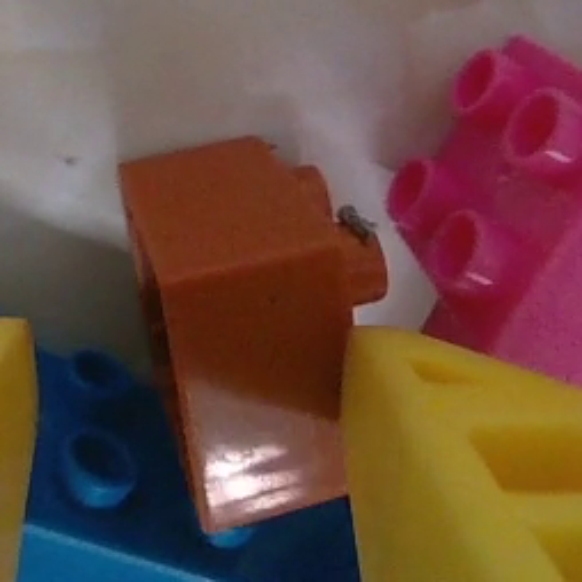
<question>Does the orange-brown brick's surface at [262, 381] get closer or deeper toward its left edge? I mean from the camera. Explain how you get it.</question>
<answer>Normal (right, down, forward): x=0.24, y=0.39, z=-0.89
Result: Closer.</answer>
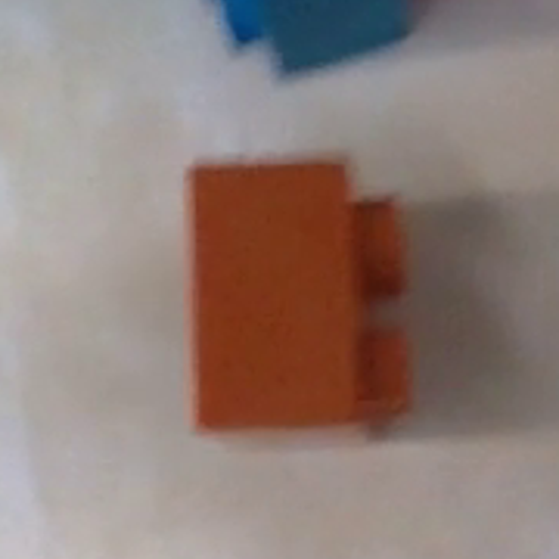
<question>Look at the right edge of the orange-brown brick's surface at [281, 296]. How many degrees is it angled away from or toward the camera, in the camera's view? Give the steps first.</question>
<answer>Normal (right, down, forward): x=-0.12, y=-0.18, z=-0.98
Result: 7 degrees toward the camera.</answer>
